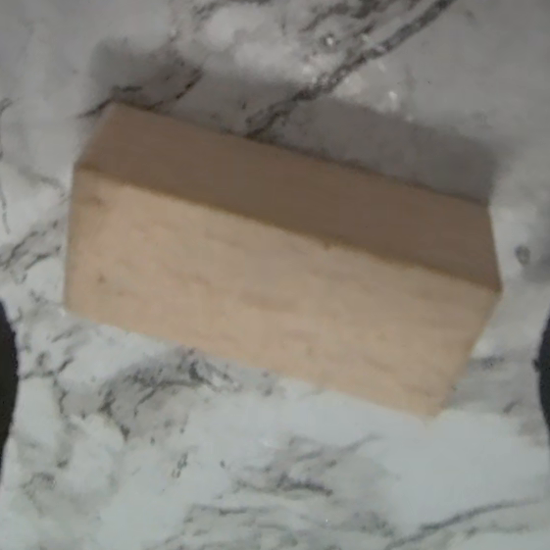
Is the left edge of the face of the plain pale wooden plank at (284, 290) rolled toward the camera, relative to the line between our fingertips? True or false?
False.
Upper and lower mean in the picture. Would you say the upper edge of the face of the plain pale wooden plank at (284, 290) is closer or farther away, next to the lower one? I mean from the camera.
Closer.
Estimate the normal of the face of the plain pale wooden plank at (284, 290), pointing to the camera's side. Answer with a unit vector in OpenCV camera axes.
[-0.15, 0.75, -0.65]
